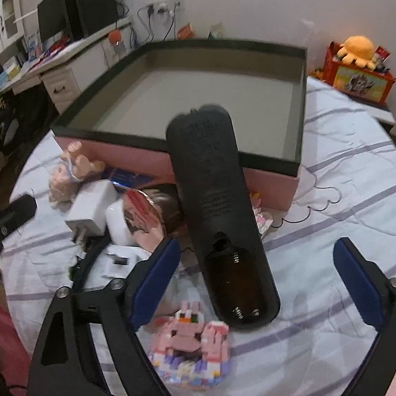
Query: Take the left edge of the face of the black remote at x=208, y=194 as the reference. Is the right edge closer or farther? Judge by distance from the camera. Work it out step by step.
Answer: Normal (right, down, forward): (-0.26, -0.02, -0.97)
Result: Closer
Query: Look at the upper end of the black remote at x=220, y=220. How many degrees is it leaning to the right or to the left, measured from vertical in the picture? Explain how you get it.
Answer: Ends: upper x=193, y=108; lower x=254, y=329
Result: 15° left
